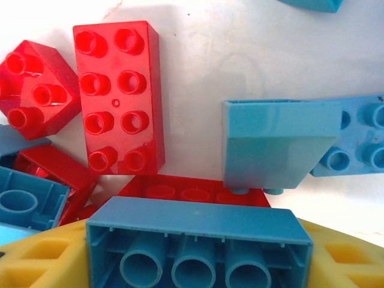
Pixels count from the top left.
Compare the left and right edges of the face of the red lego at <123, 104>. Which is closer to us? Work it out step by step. Normal (right, down, forward): [-0.08, 0.20, -0.98]
Result: right
